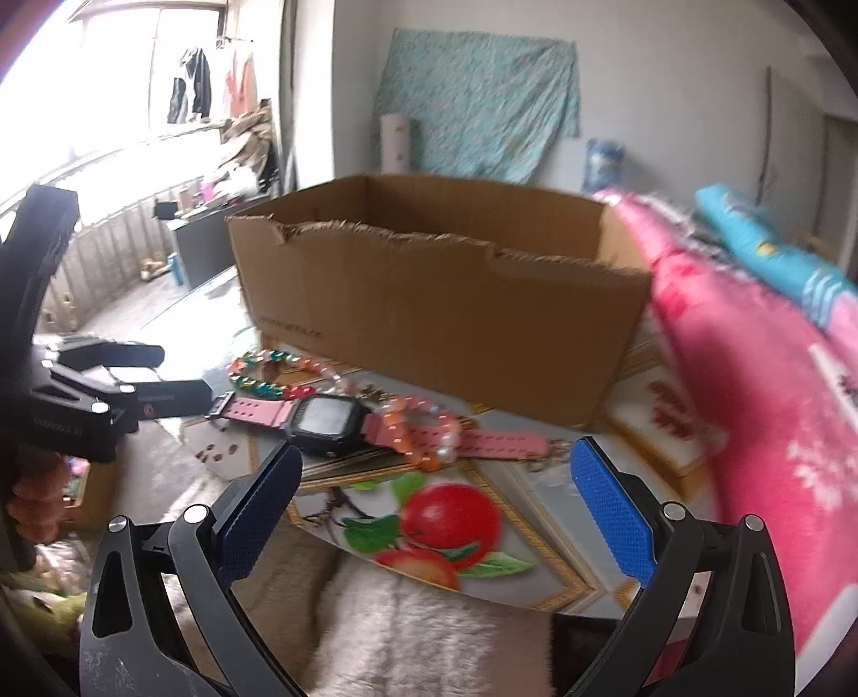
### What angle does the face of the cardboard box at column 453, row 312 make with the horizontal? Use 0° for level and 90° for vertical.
85°.

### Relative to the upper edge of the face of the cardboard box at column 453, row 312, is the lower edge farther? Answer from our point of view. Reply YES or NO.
YES

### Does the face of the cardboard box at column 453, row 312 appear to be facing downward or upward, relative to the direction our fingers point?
Downward.

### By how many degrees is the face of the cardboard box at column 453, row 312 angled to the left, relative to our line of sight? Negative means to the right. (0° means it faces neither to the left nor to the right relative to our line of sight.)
22

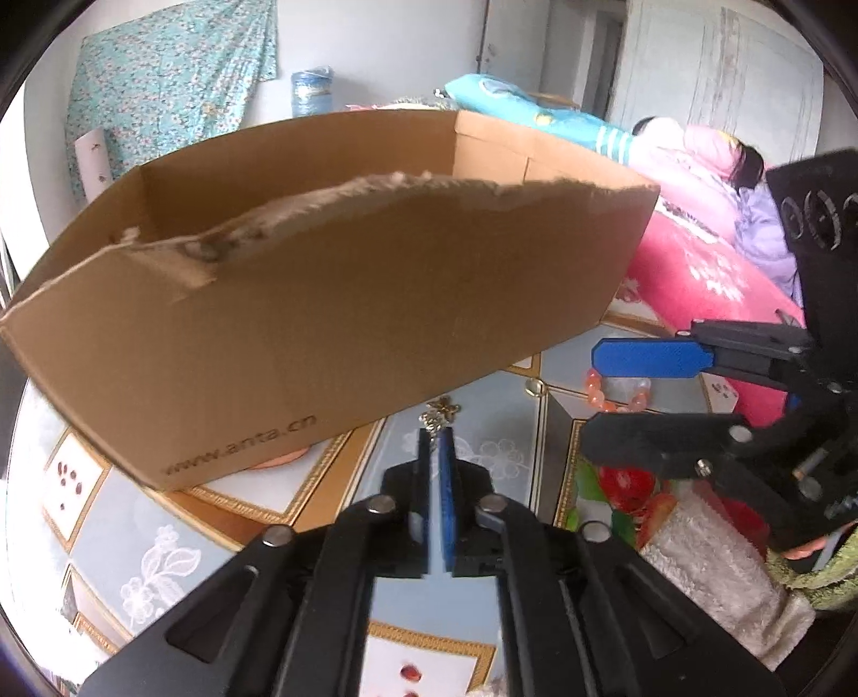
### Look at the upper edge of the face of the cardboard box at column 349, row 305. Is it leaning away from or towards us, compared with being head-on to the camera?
Towards us.

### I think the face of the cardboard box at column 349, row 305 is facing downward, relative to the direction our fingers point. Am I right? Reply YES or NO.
YES

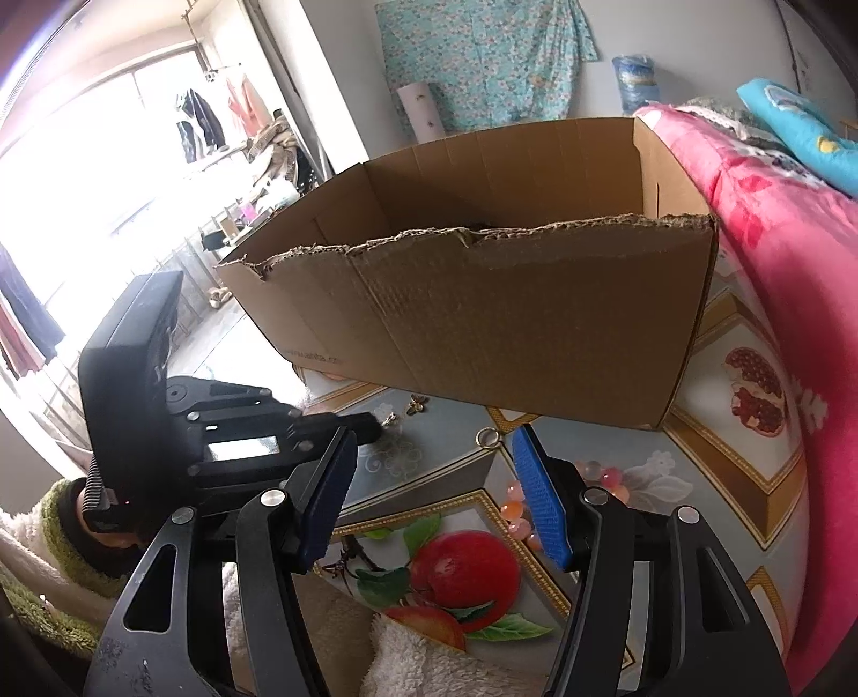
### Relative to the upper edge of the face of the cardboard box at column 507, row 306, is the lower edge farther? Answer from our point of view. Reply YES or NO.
YES

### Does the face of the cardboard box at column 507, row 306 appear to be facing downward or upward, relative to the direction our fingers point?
Downward.

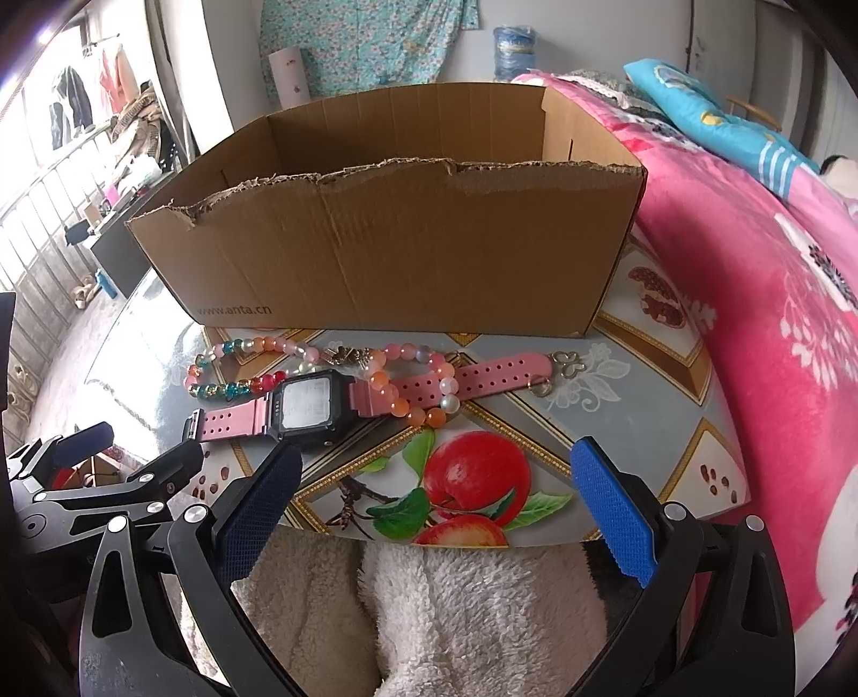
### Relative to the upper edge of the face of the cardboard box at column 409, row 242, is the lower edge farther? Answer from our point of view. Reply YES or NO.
YES

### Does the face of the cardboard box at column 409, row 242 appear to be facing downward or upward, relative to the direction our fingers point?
Downward.

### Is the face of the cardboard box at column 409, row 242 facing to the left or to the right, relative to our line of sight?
To the left.

